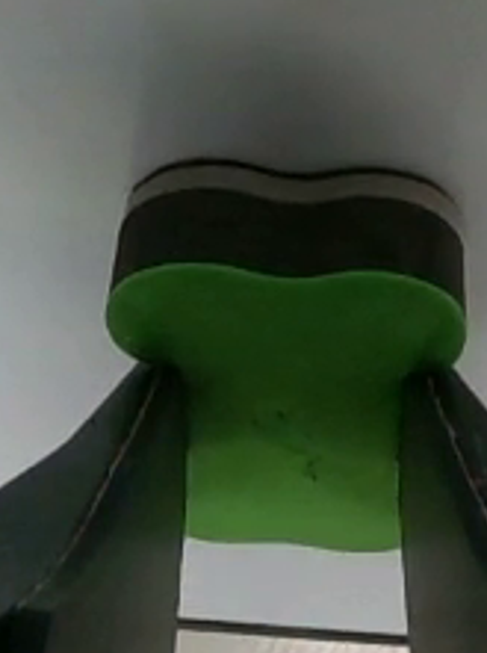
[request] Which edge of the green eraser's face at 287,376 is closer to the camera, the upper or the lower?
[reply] the upper edge
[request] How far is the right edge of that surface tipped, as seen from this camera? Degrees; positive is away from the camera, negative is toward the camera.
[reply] -5
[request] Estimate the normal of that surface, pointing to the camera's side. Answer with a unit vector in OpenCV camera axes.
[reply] (-0.09, 0.74, -0.67)
